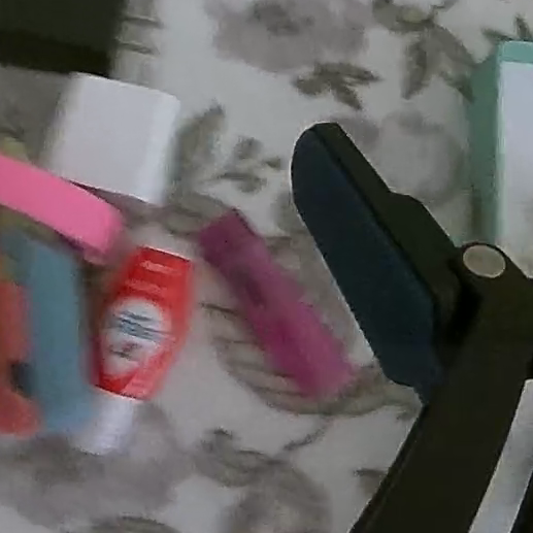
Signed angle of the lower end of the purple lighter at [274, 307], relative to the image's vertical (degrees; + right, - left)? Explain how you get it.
Ends: lower [332, 394]; upper [215, 219]
Result: 34

